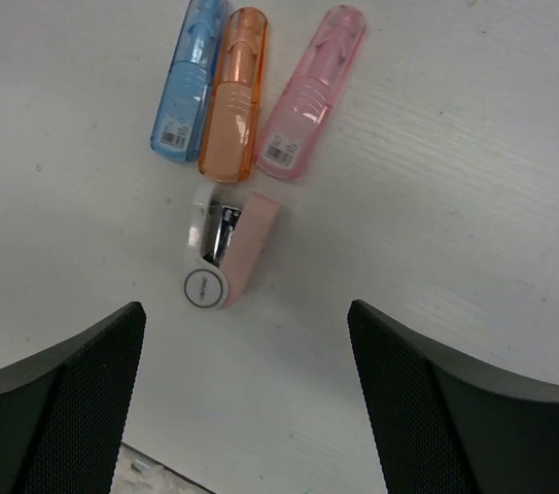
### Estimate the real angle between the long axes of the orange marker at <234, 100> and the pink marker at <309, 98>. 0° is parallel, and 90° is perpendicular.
14 degrees

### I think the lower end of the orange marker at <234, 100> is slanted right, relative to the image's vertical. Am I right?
no

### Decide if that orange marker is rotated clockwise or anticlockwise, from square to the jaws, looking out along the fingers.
clockwise

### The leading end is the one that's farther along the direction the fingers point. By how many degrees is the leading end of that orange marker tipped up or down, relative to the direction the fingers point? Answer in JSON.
{"direction": "up", "degrees": 49}

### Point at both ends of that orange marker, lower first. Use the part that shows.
<220, 181> and <251, 7>

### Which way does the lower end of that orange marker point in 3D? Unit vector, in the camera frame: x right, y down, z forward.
x=-0.20, y=0.97, z=0.14

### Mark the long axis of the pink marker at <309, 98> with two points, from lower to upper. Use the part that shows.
<273, 176> and <352, 7>

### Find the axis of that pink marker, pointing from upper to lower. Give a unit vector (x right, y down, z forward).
x=-0.43, y=0.89, z=0.16

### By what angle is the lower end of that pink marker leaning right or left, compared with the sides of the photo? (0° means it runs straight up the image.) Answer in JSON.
{"direction": "left", "degrees": 25}

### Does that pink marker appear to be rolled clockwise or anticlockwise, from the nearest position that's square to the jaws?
clockwise

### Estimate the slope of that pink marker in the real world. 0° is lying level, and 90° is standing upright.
3 degrees

